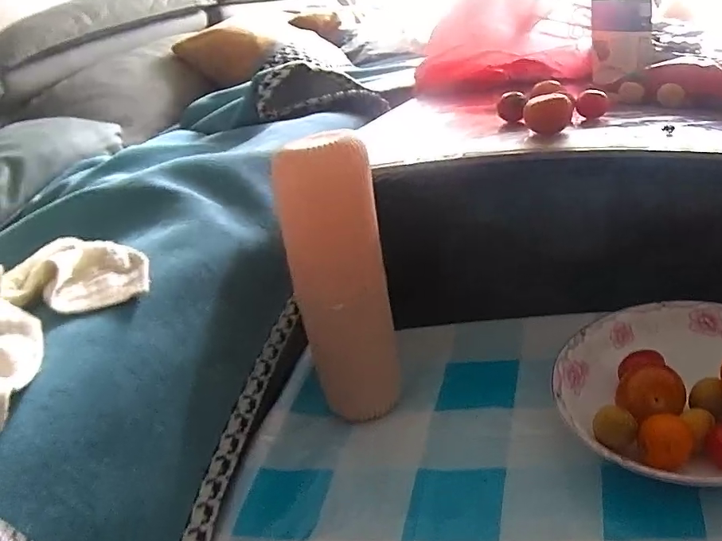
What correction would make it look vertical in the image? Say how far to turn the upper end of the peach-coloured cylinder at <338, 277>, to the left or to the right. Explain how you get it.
Ends: upper <316, 134>; lower <371, 420>
Result: Turn it 11 degrees right
